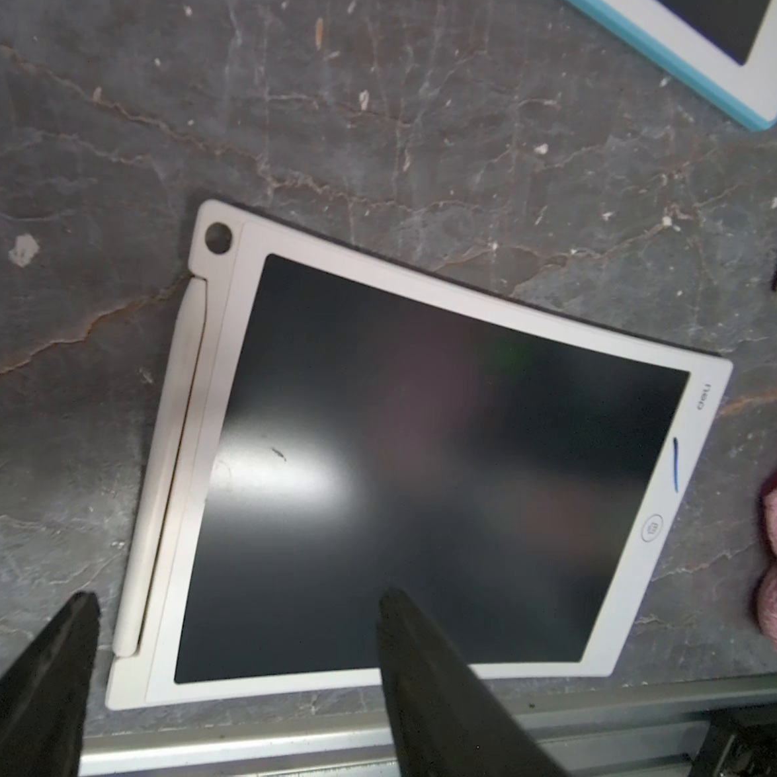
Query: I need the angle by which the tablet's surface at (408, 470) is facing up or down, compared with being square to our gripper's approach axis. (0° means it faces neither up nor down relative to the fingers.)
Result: Up by 13 degrees
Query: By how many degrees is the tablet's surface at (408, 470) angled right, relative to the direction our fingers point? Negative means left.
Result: 15
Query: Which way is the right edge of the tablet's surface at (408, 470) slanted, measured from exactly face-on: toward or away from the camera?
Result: Away
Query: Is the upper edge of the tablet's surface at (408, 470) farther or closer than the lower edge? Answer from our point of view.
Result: Closer
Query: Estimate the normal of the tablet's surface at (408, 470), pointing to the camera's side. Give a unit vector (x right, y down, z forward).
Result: x=0.55, y=0.26, z=-0.80
